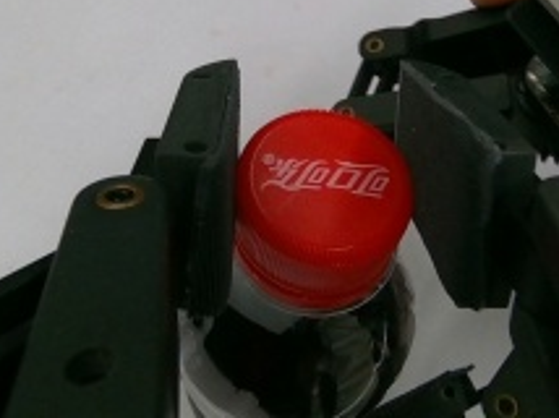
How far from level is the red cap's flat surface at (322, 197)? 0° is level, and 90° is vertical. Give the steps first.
Normal (right, down, forward): x=0.04, y=-0.39, z=-0.92
Up: x=0.12, y=-0.42, z=-0.90
Result: 5 degrees
